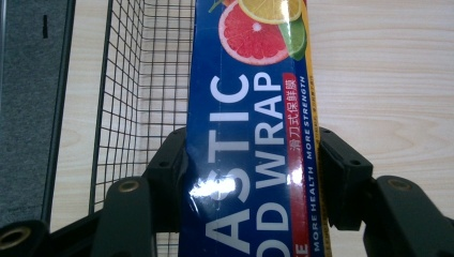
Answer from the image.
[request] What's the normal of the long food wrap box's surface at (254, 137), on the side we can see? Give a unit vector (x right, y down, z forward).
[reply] x=-0.06, y=-0.29, z=-0.95
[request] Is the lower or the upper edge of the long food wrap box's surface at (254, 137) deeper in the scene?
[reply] the upper edge
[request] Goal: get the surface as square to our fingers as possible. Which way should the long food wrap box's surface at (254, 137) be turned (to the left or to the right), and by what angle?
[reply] turn it to the right by 4°
